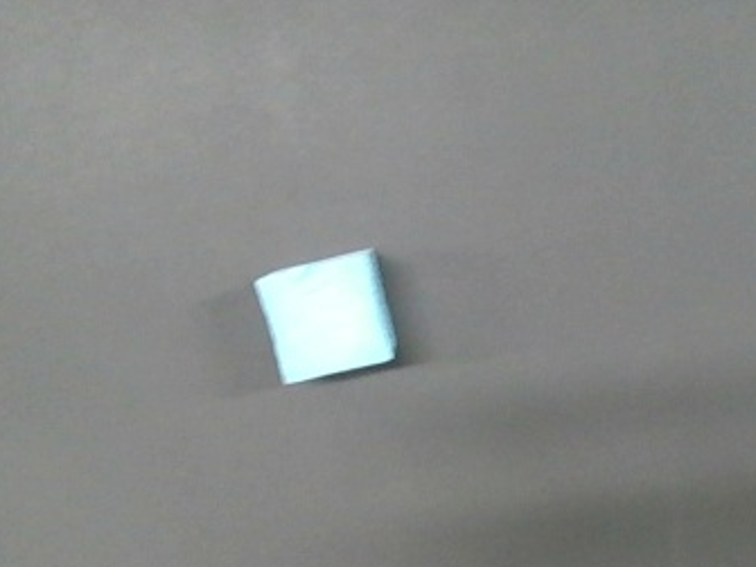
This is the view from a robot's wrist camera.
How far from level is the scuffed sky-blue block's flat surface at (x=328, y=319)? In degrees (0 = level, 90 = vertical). 2°
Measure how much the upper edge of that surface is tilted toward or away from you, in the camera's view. 7° toward
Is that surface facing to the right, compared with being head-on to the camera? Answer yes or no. No
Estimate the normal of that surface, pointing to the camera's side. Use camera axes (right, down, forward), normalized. x=-0.09, y=0.08, z=-0.99
